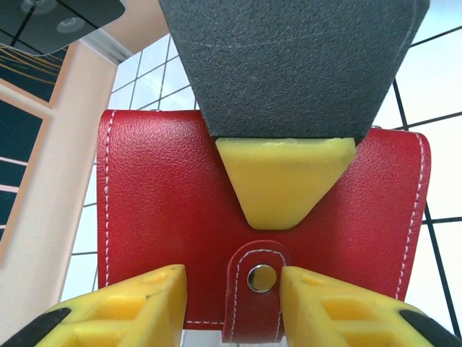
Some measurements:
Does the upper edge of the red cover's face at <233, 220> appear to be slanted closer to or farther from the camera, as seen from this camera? Closer to the camera.
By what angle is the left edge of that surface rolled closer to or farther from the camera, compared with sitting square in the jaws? 1° closer to the camera.
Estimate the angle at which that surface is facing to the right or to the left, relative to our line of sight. 2° to the right.
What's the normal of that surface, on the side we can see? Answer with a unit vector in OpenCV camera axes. [0.02, 0.15, -0.99]
